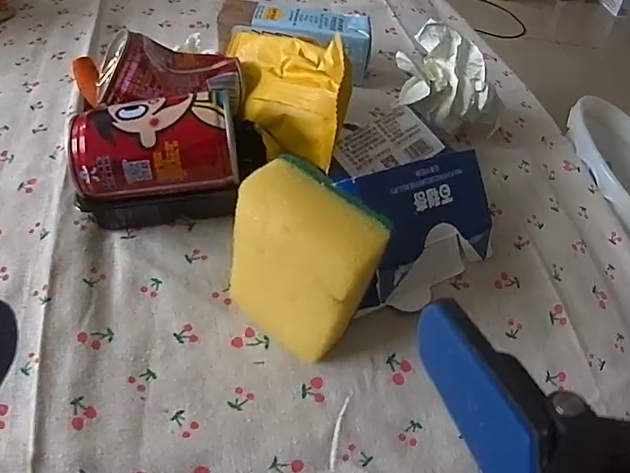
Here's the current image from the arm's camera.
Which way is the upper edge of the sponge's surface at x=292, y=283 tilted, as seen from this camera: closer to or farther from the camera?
closer
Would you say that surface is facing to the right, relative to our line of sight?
no
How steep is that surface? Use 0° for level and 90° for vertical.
85°
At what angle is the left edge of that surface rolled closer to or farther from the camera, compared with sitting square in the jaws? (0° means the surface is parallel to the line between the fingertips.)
42° farther
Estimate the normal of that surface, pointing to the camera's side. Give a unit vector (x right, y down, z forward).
x=-0.55, y=0.57, z=-0.61
